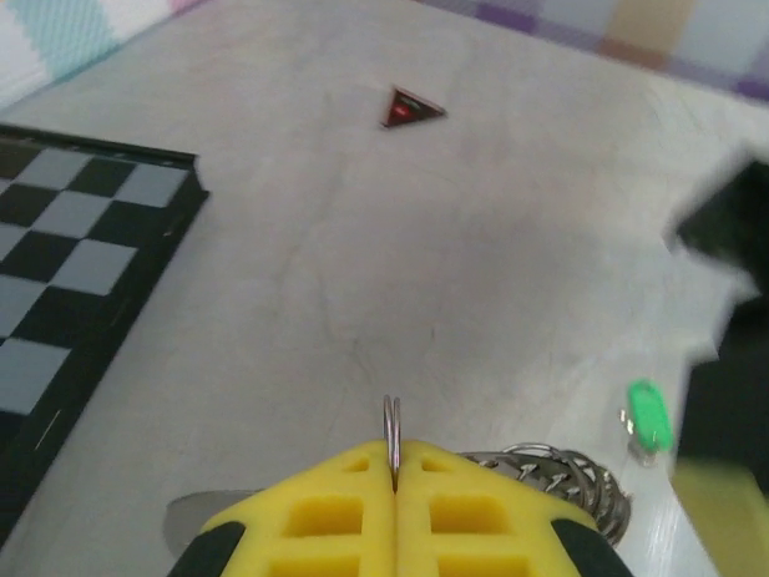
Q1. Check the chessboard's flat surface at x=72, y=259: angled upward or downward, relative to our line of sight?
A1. up

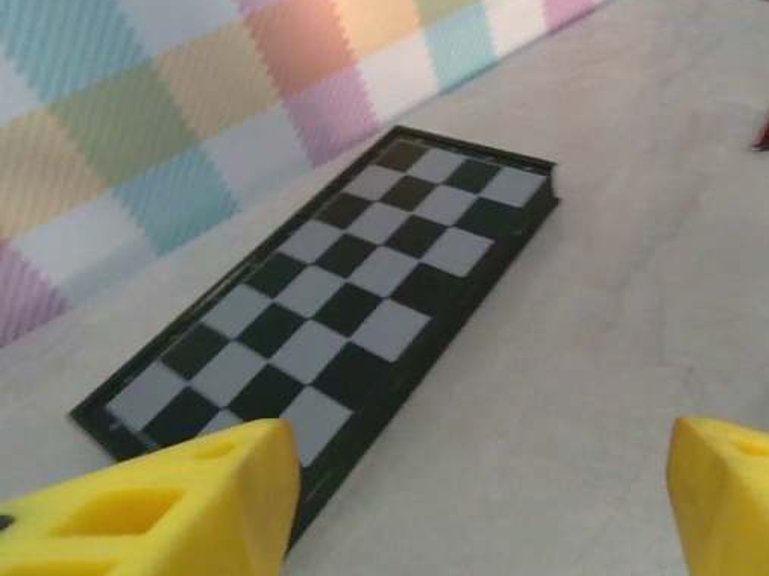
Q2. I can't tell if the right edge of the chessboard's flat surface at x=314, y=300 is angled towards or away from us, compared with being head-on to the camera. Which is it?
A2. towards

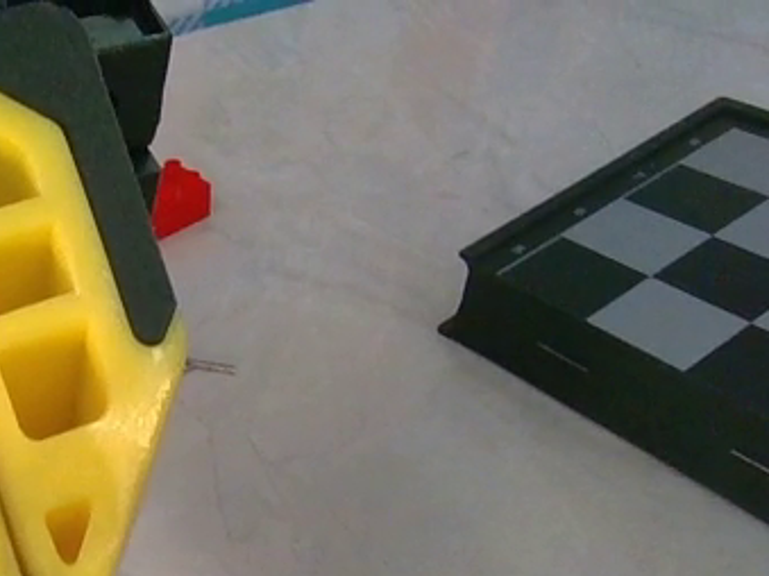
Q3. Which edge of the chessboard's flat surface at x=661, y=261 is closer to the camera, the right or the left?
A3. left

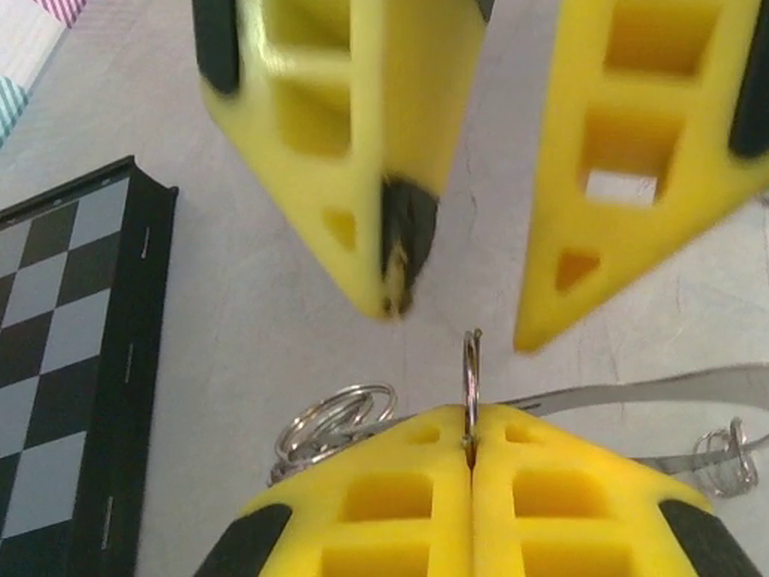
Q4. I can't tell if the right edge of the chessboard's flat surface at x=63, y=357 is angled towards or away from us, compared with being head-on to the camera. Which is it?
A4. towards

